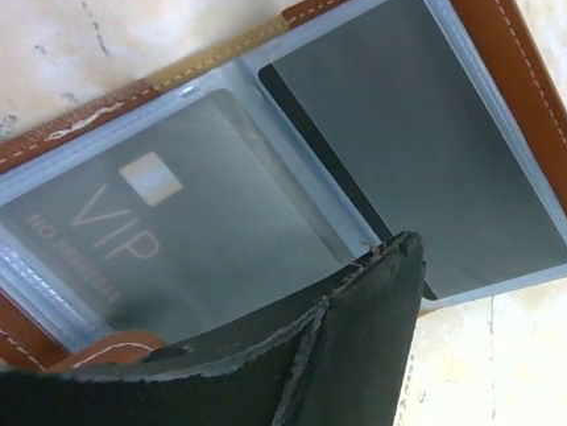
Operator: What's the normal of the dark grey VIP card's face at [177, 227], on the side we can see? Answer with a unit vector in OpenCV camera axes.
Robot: (0.28, 0.05, -0.96)
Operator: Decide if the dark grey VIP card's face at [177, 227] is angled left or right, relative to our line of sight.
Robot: Right.
